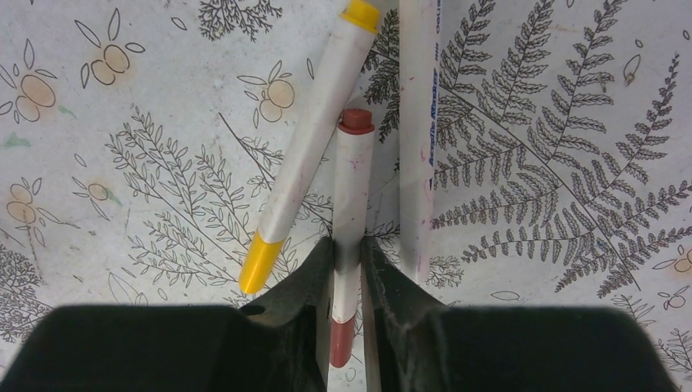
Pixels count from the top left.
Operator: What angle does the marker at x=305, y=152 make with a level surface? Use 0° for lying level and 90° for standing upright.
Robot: 1 deg
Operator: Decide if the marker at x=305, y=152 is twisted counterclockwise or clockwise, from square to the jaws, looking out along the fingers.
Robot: CW
